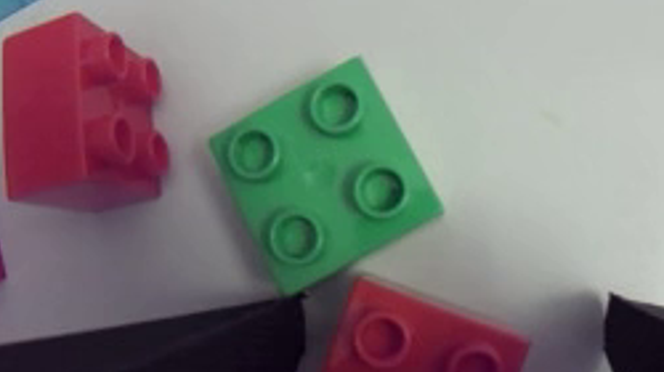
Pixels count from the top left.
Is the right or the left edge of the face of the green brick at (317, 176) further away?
Left

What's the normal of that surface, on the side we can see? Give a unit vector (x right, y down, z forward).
(-0.19, -0.09, -0.98)

